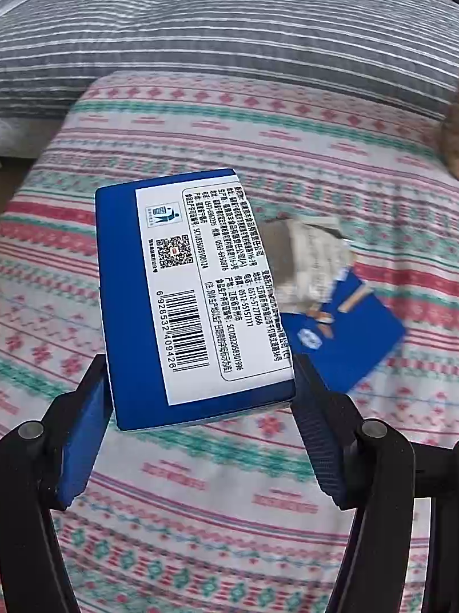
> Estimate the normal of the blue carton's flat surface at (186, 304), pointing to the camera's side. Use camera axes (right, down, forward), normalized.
x=0.05, y=-0.31, z=-0.95
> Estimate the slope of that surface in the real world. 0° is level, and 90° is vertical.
7 degrees
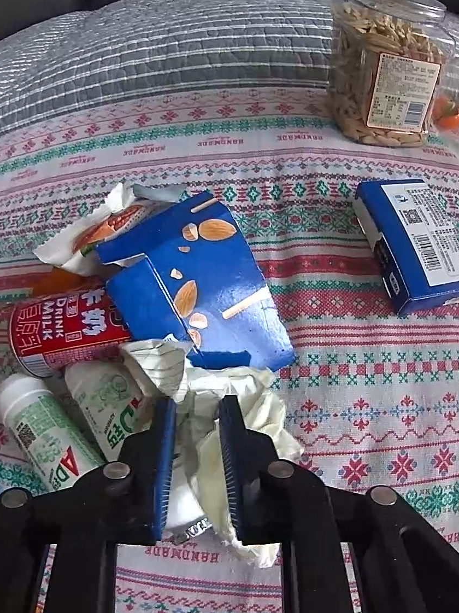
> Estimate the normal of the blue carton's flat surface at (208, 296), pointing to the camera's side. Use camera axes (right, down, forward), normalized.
x=0.33, y=0.08, z=-0.94
